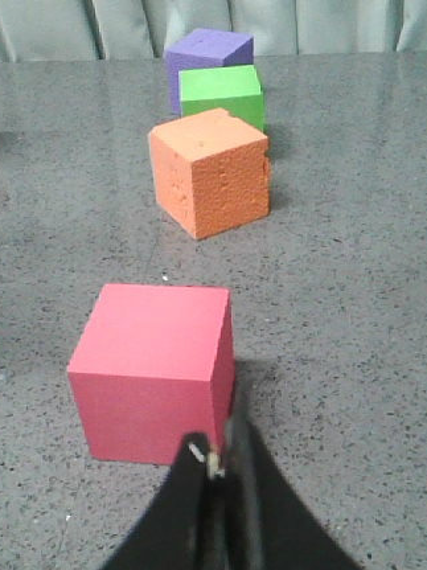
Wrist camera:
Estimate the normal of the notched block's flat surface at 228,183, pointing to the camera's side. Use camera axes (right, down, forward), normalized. (0.48, 0.53, -0.70)
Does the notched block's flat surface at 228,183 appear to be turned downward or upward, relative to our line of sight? down
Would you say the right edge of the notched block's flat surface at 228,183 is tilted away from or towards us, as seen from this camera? away
